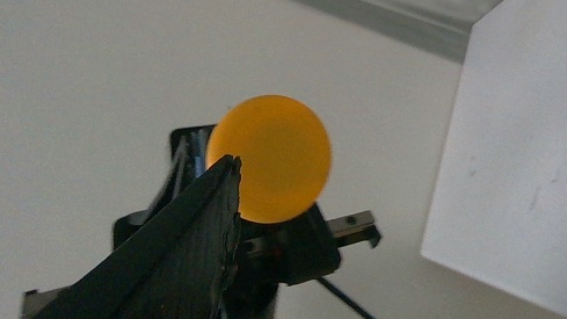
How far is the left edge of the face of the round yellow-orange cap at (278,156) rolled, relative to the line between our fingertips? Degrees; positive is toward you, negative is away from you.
15
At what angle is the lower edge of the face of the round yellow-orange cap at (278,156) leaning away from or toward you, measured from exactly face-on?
toward by 3°
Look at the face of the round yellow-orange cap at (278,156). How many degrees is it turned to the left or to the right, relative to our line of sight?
right by 5°
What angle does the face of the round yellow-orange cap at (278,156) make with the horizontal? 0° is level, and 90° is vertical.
87°
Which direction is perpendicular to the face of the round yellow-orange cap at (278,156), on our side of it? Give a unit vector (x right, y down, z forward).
(0.09, -0.04, -1.00)
